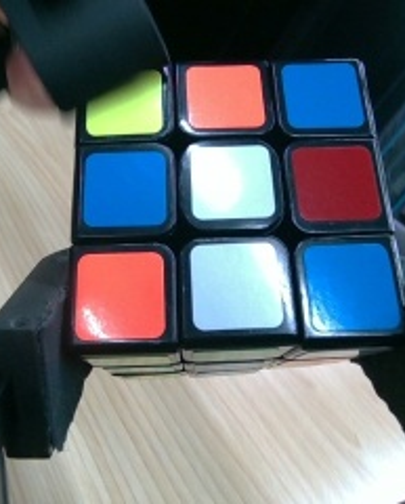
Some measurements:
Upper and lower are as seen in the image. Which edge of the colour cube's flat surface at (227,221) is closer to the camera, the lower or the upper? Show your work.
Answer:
Normal (right, down, forward): [0.04, -0.30, -0.95]
Result: lower
